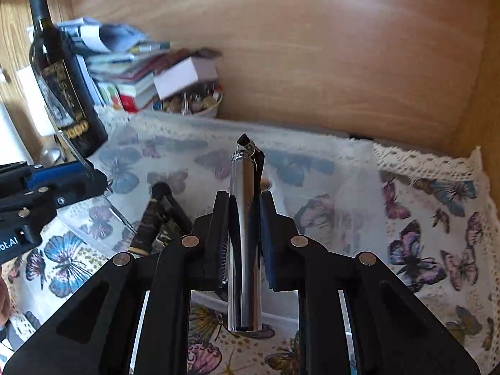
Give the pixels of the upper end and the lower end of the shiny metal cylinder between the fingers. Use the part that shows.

(243, 151) and (245, 331)

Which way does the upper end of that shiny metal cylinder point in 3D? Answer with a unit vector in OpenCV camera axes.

(-0.02, -0.92, 0.39)

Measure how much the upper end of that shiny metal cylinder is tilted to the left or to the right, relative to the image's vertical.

0 degrees

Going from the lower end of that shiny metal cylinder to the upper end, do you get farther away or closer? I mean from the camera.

farther away

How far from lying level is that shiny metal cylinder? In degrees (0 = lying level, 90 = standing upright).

17 degrees

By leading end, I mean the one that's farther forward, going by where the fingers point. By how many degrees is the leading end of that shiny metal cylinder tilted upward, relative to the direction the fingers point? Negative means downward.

42

